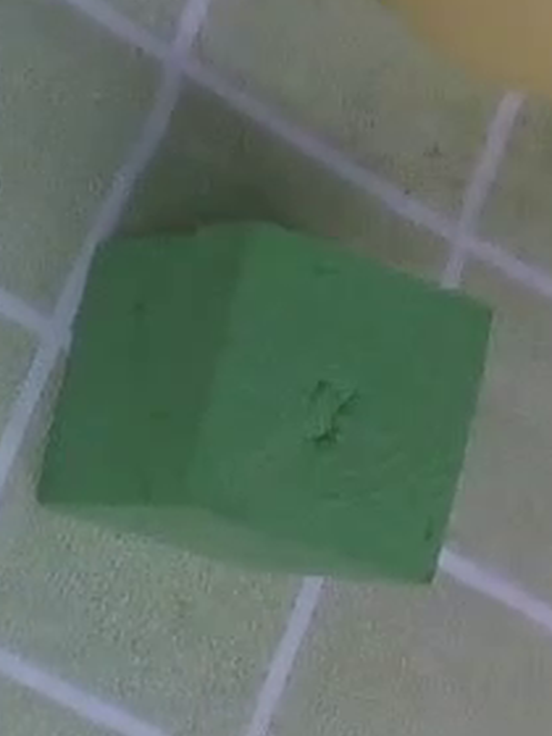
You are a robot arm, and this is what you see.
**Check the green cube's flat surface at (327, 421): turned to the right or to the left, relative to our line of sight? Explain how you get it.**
Normal (right, down, forward): x=0.59, y=-0.07, z=-0.81
Result: right

